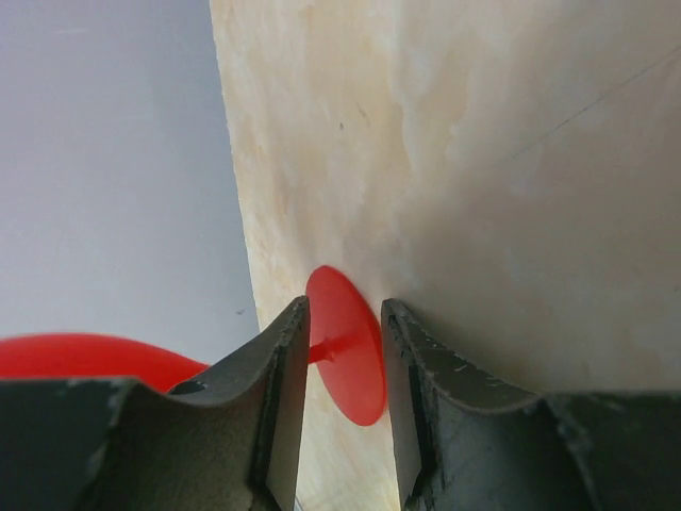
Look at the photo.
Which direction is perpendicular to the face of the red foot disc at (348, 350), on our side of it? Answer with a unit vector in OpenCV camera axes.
x=-0.87, y=0.26, z=-0.42
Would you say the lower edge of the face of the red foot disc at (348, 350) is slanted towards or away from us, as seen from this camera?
Away
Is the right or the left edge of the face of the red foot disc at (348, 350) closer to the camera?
Right
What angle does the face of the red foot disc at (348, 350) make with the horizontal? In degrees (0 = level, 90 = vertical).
2 deg
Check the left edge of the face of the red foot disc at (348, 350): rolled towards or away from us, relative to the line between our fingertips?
Away
